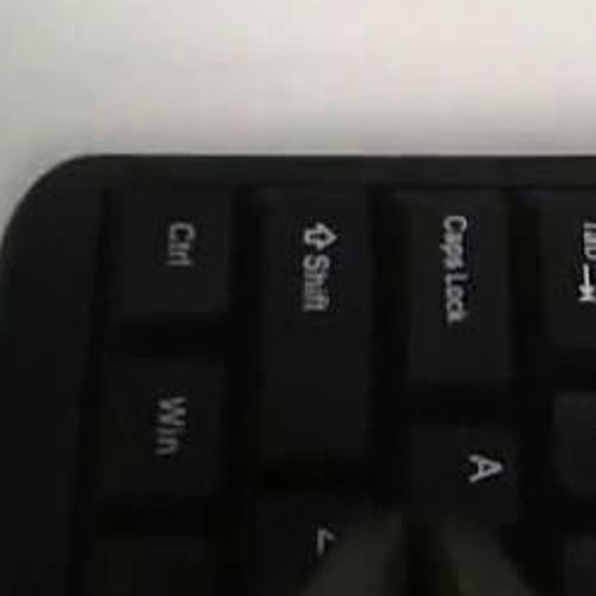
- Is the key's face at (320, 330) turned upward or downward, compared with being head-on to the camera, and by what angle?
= Upward by 21°
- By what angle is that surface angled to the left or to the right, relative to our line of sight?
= To the left by 2°
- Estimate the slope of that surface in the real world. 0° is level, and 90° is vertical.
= 1°
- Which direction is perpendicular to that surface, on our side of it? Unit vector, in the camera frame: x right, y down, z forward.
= (-0.04, -0.38, -0.92)
